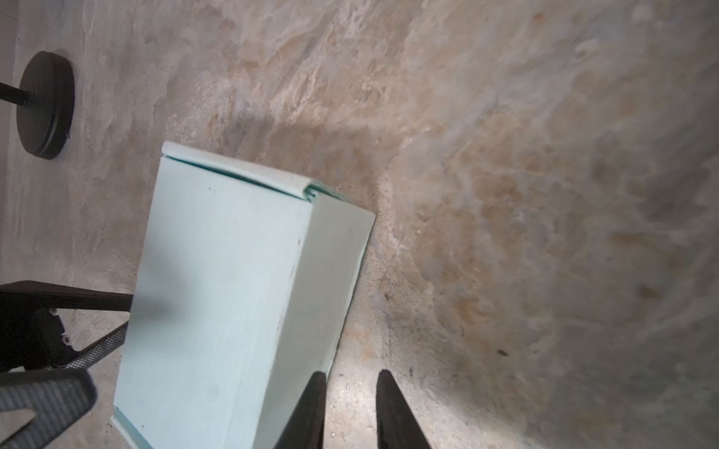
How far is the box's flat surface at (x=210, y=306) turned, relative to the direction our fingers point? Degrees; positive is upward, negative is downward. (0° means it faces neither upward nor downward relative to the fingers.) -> 29
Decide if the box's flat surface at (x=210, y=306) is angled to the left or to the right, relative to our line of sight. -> Left.
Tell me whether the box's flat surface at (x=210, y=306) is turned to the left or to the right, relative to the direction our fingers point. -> Left.
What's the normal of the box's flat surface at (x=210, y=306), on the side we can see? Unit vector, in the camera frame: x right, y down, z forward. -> [-0.40, -0.10, -0.91]
